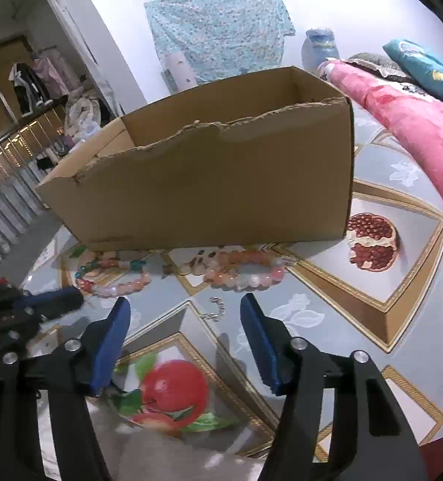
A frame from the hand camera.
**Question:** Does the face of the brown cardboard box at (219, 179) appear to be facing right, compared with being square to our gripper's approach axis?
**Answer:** Nope

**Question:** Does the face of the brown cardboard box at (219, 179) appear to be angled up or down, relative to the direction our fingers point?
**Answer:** Down

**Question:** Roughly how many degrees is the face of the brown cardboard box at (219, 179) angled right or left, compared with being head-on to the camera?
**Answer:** Left by 10°

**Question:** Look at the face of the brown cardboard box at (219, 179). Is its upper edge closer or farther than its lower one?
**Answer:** Closer

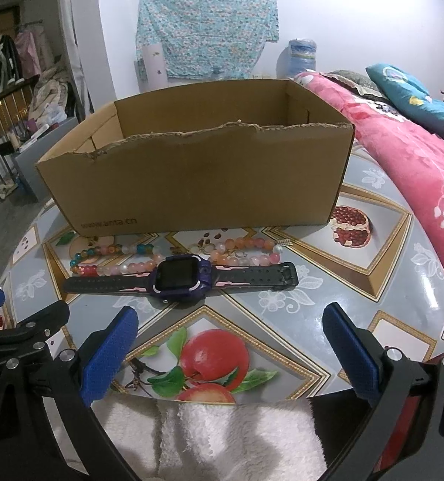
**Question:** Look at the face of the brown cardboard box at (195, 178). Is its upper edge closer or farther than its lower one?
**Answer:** Closer

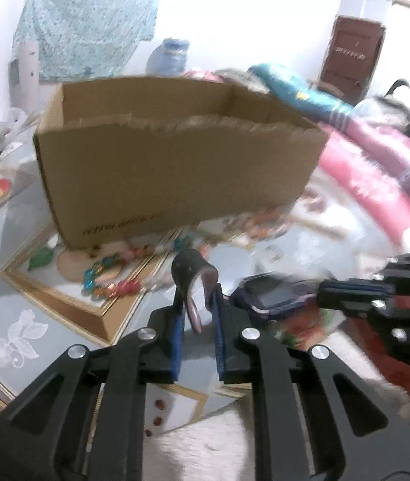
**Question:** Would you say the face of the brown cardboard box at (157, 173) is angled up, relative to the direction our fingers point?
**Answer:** Nope

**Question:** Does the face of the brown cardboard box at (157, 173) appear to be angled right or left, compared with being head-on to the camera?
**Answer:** Right

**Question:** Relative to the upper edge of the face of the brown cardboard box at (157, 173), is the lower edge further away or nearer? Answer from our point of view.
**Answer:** Further away

